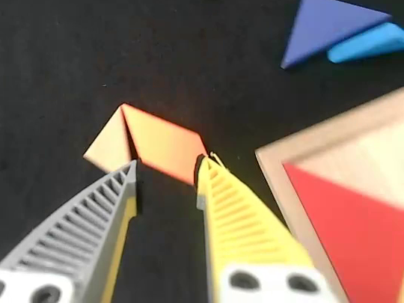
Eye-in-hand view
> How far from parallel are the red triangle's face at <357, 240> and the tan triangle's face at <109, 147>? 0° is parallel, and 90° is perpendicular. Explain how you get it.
Normal (right, down, forward): (0.05, -0.18, -0.98)
Other normal: (-0.01, -0.11, -0.99)
Result: 5°
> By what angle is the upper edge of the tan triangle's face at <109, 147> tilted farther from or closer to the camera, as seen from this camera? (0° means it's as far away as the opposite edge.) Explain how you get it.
Normal (right, down, forward): (-0.01, -0.11, -0.99)
Result: farther from the camera by 7°
